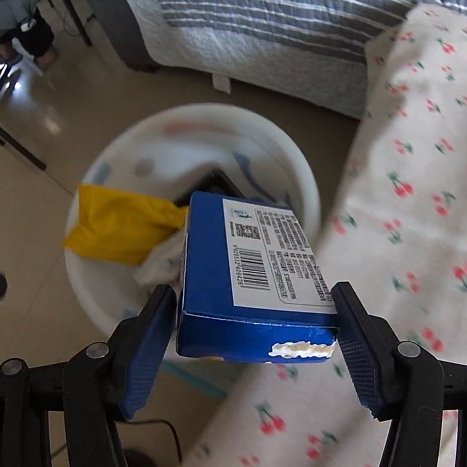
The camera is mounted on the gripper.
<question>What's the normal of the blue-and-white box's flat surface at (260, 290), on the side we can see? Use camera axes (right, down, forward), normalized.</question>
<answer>[0.18, -0.77, -0.61]</answer>
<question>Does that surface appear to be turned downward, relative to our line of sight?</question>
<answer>No.</answer>
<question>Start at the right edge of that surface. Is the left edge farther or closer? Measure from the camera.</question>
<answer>Closer.</answer>
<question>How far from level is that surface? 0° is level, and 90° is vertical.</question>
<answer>40°.</answer>
